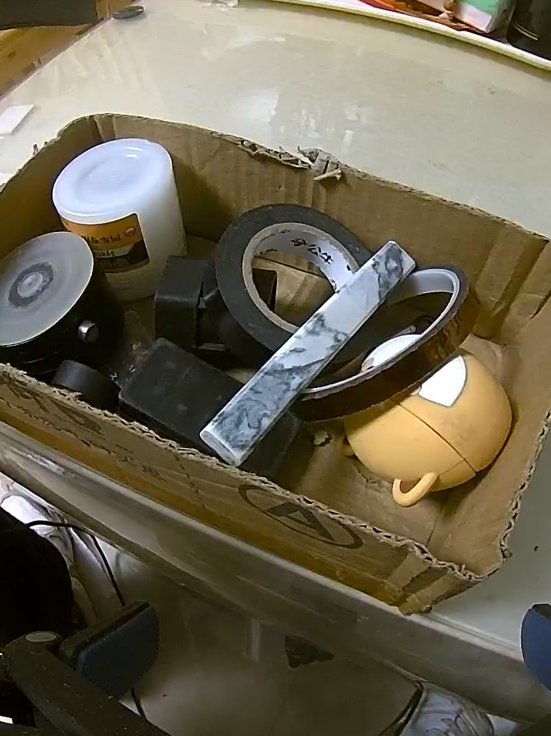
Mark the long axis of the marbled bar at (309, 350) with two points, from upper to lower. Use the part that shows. (405, 251) and (216, 454)
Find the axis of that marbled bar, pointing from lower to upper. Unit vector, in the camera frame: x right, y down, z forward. (0.59, -0.64, 0.49)
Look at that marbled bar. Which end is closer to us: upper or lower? Lower
